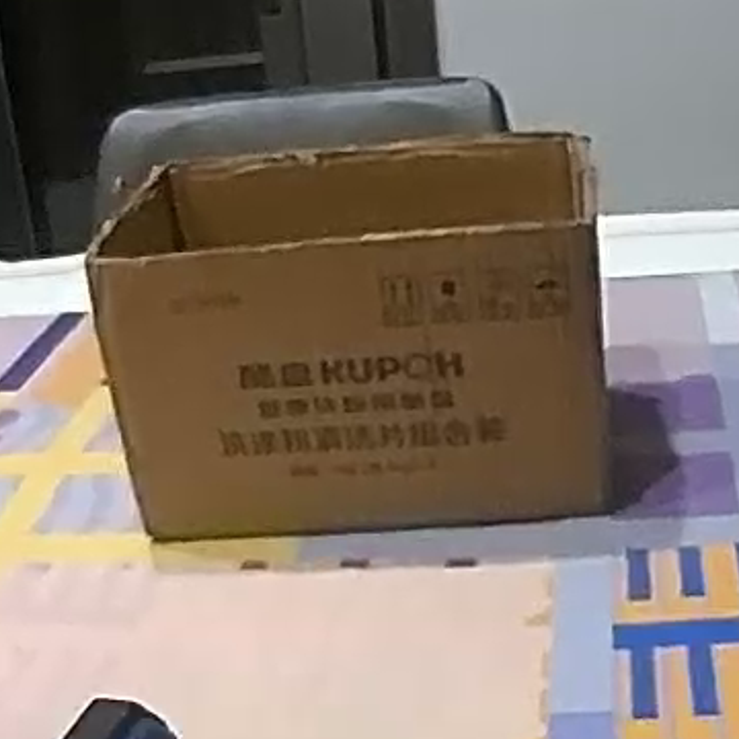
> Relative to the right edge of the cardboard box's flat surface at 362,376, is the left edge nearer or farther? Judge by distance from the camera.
Farther.
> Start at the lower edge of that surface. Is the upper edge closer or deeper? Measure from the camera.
Closer.
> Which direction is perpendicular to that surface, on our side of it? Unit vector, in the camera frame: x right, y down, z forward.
(-0.12, 0.46, -0.88)
